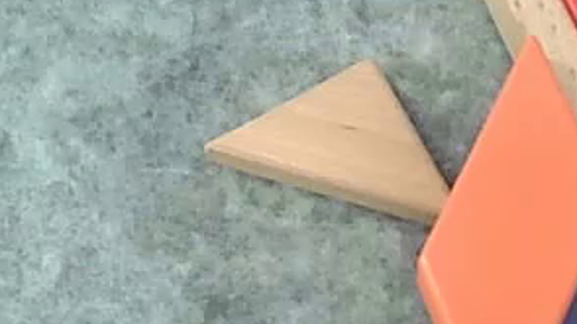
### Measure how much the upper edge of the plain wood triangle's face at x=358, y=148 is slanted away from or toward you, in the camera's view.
Away by 22°

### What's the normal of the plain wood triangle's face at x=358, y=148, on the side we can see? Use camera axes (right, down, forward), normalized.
x=-0.05, y=-0.36, z=-0.93

